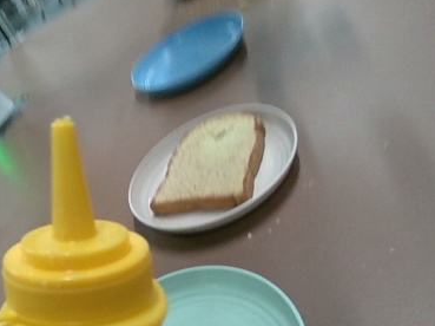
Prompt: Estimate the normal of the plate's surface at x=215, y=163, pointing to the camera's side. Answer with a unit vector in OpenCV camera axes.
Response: x=-0.37, y=-0.75, z=-0.56

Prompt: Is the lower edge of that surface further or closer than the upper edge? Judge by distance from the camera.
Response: Closer

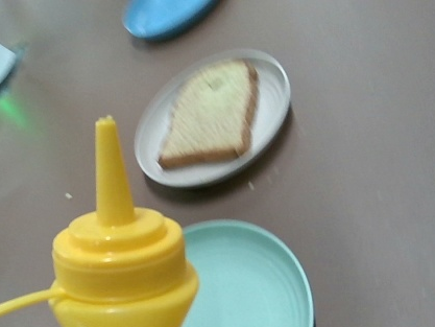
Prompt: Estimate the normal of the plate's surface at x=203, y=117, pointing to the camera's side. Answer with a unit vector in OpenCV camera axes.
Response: x=-0.43, y=-0.58, z=-0.69

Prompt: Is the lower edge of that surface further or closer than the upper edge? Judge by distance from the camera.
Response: Closer

